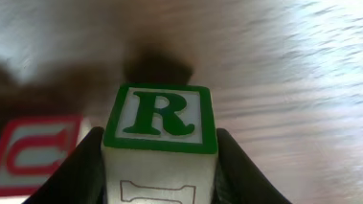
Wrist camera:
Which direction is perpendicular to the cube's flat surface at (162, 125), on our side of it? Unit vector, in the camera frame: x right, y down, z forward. [0.06, -0.74, -0.67]
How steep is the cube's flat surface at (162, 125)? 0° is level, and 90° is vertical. 81 degrees
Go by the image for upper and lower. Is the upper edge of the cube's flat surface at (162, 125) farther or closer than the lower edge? farther
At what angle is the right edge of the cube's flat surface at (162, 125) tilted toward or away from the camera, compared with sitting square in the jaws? 1 degree away
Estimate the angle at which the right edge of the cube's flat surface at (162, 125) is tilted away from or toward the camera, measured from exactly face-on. 2 degrees away
